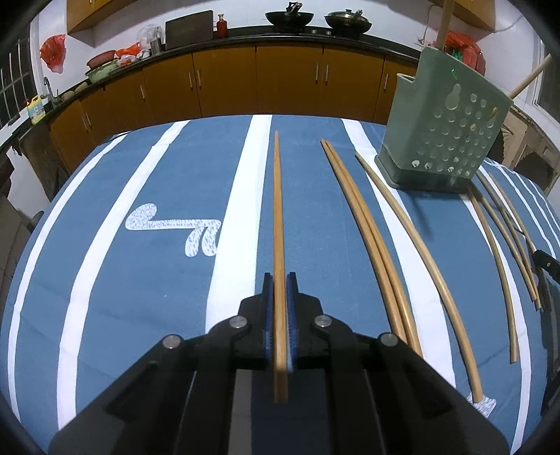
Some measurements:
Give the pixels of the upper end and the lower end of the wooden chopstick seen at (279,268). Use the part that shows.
(276,131) and (281,403)
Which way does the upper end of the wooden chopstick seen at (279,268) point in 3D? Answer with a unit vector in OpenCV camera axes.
[-0.02, -0.75, 0.66]
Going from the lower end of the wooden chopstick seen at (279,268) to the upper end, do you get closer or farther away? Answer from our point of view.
farther away
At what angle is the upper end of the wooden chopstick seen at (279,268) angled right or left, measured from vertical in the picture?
left by 1°
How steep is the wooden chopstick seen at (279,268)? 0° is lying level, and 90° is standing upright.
3°
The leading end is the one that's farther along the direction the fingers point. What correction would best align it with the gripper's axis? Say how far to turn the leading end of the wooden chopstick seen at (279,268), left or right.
turn it right by 1°
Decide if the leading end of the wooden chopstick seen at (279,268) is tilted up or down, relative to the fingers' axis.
up
